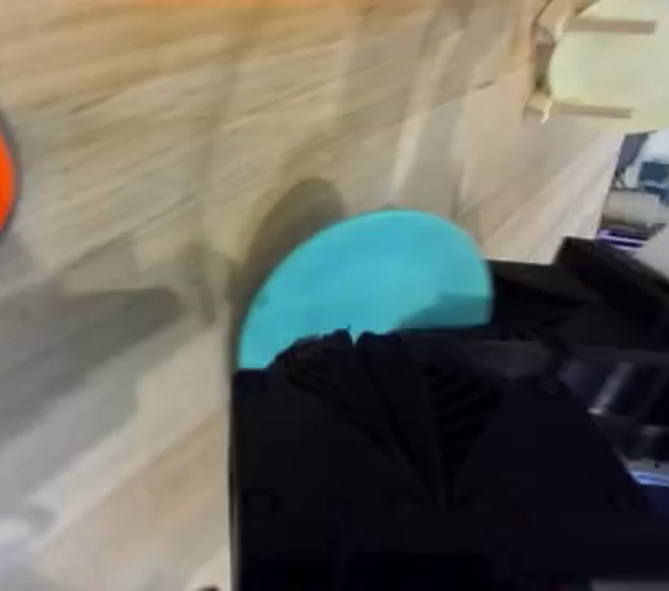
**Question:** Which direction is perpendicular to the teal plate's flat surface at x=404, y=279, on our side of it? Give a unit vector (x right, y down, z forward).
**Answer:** x=0.26, y=0.42, z=-0.87

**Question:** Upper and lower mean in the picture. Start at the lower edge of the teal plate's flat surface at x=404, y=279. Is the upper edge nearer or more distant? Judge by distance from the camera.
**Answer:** Nearer.

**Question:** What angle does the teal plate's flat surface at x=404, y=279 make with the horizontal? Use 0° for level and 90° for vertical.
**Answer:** 44°.

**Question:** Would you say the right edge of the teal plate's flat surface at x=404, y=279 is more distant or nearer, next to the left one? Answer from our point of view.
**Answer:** More distant.

